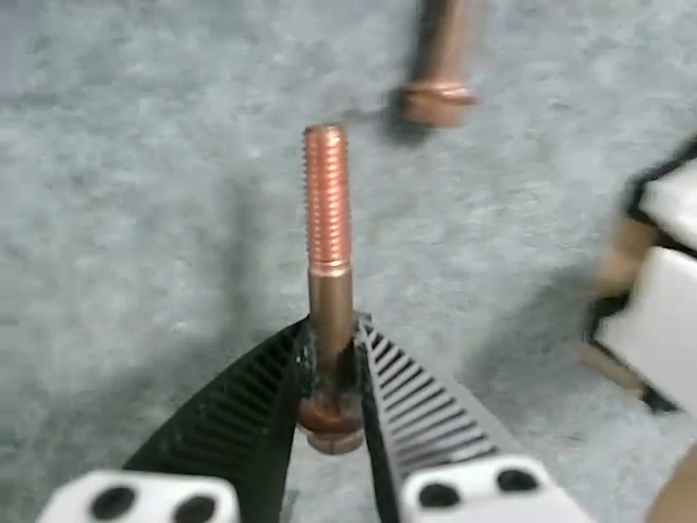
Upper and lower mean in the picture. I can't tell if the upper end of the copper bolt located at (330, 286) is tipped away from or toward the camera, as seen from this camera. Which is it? Toward the camera
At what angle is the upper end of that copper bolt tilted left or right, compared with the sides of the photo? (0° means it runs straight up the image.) 1 degree left
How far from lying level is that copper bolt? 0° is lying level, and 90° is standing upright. 7 degrees
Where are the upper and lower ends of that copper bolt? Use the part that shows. (326, 125) and (333, 452)
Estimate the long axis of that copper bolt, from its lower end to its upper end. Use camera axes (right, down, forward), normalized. (-0.01, -0.97, -0.25)
